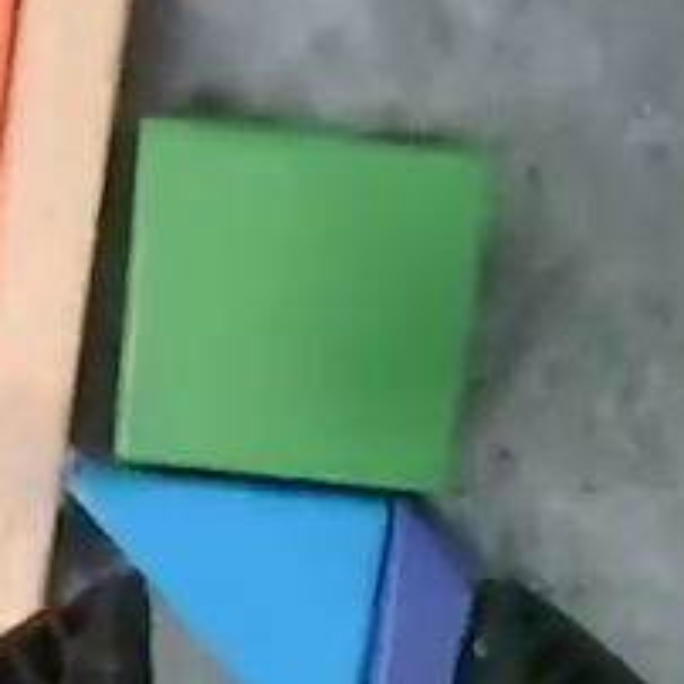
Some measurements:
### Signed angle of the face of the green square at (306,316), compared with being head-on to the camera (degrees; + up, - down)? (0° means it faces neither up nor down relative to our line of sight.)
-11

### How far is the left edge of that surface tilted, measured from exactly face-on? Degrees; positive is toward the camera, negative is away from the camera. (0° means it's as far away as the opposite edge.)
2

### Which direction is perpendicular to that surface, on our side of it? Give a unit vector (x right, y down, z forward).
(0.06, 0.21, -0.97)

